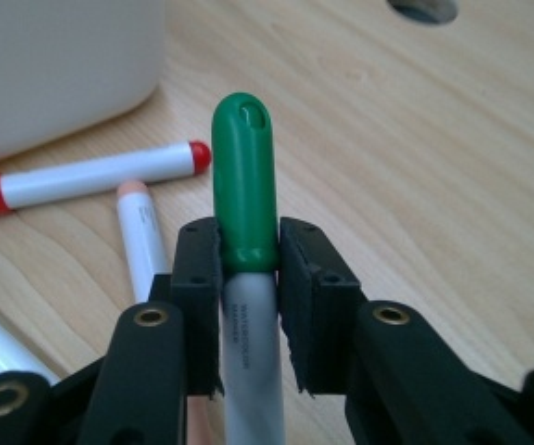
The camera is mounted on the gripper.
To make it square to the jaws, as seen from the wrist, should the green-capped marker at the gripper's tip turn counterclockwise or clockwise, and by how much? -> Turn it clockwise by 1 degree.
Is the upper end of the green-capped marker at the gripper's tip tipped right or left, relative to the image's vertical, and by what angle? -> Left by 1 degree.
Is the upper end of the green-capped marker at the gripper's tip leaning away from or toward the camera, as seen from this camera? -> Away from the camera.
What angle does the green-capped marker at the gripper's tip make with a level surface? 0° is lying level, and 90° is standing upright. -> 21 degrees.
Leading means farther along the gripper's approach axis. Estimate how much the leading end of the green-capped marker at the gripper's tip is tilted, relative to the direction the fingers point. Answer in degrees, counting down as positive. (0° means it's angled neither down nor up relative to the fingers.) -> -65
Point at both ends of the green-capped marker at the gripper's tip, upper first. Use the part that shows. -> (243,93) and (246,272)
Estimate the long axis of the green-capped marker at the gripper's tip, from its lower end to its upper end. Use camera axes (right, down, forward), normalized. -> (-0.02, -0.99, 0.13)
